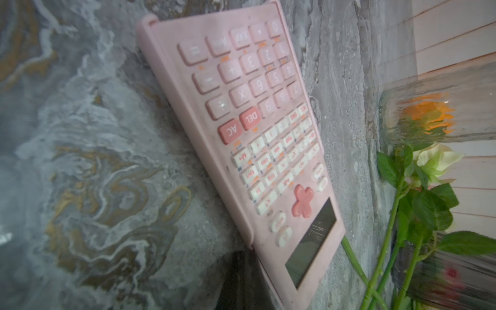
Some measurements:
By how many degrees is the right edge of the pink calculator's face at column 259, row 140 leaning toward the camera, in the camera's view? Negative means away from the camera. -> -41
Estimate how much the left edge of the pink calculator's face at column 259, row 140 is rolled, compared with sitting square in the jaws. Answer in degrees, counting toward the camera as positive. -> 36
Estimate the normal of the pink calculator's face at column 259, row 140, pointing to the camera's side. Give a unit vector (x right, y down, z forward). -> (0.61, -0.02, -0.80)
